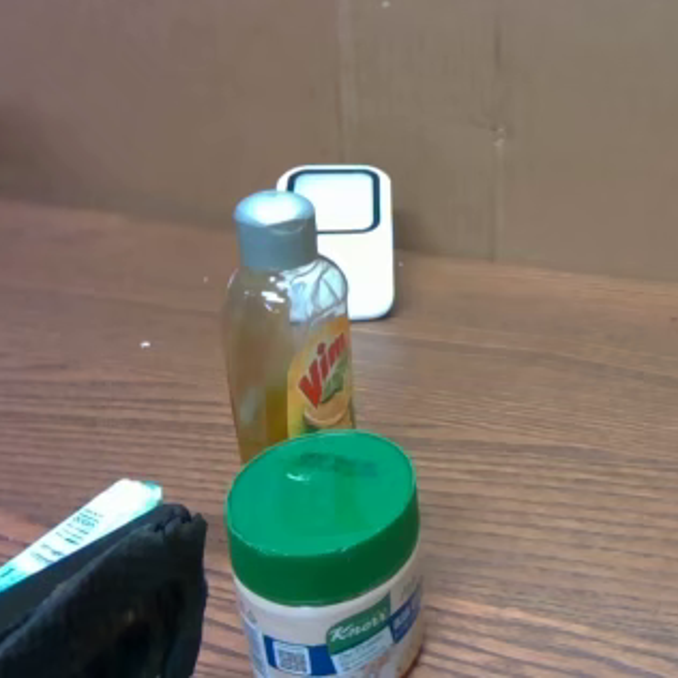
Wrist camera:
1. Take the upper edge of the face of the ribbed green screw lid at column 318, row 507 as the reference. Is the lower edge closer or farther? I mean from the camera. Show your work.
Normal (right, down, forward): x=-0.08, y=-0.86, z=-0.50
Result: closer
